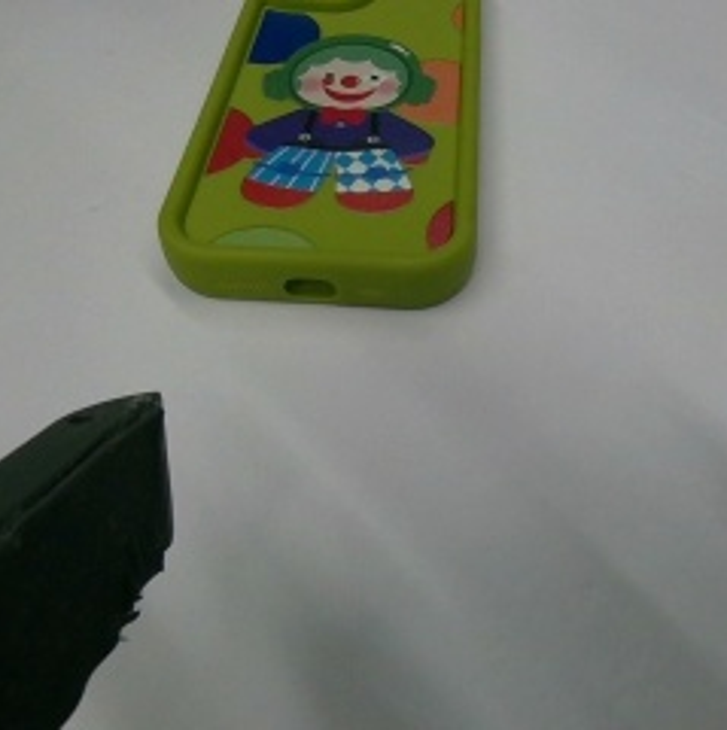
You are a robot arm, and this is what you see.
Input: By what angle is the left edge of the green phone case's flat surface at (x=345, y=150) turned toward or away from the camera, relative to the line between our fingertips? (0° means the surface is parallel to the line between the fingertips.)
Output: away by 1°
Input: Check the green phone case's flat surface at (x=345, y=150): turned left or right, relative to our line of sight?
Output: left
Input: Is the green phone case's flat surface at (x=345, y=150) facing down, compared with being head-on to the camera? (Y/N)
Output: N
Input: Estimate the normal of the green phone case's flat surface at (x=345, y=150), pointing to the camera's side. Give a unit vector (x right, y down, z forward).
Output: (-0.08, -0.56, -0.83)
